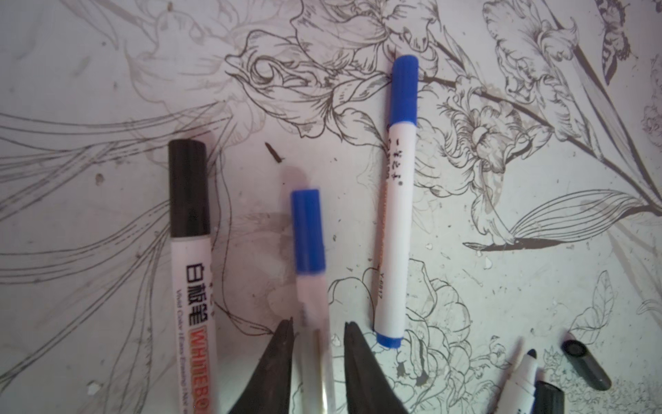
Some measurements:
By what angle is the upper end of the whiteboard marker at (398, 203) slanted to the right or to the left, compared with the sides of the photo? Right by 3°
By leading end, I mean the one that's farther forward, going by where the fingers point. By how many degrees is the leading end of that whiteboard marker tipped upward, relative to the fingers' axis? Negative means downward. 59
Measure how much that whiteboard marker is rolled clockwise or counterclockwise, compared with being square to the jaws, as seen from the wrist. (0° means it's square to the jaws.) CW by 6°
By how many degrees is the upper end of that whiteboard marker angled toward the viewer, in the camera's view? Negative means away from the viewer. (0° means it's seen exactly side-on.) -7
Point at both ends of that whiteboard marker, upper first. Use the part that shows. (406, 55) and (390, 348)
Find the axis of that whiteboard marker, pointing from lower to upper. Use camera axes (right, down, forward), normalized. x=0.08, y=-0.99, z=0.06
